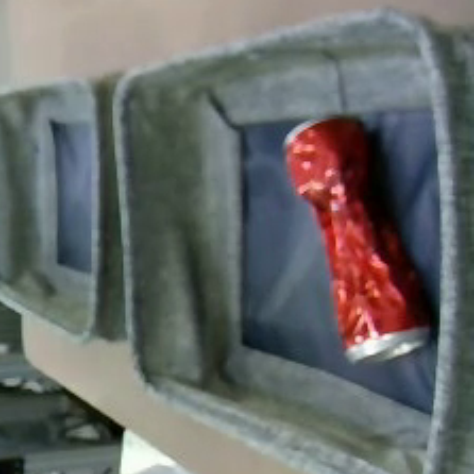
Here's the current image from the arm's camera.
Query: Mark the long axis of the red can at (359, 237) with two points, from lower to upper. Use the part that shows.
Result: (397, 357) and (313, 121)
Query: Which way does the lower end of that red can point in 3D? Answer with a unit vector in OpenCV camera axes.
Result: x=0.31, y=0.91, z=-0.28
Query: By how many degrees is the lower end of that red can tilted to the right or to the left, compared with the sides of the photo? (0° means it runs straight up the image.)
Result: 19° to the right.
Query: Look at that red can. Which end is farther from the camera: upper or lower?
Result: The upper end.
